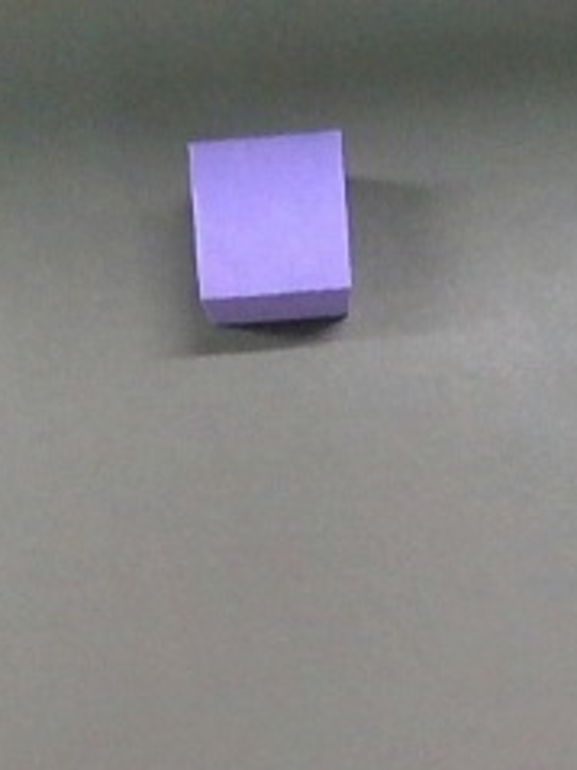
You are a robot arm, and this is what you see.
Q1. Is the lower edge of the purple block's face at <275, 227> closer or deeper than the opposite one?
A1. Closer

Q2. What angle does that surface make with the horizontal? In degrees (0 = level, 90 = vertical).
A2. 4 degrees

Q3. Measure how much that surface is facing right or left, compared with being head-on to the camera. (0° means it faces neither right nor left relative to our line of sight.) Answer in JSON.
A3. {"direction": "right", "degrees": 2}

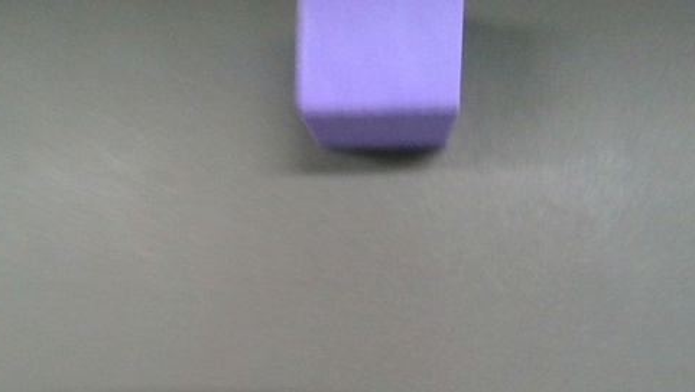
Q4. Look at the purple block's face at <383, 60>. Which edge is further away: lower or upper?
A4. Upper

